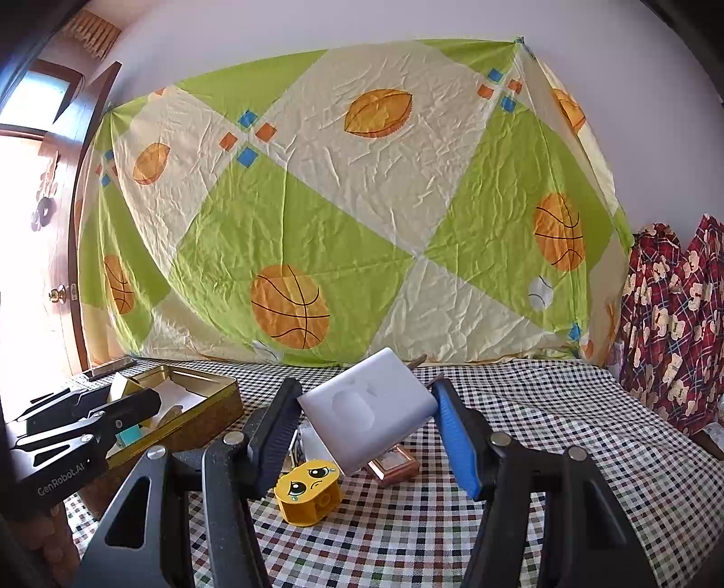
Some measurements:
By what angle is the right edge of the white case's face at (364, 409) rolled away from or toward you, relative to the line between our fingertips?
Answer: 0 degrees
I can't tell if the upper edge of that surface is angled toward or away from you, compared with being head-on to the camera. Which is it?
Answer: away from me
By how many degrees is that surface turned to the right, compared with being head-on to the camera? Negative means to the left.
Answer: 0
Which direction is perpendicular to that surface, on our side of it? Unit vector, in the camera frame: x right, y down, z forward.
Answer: (0.00, -0.70, -0.72)
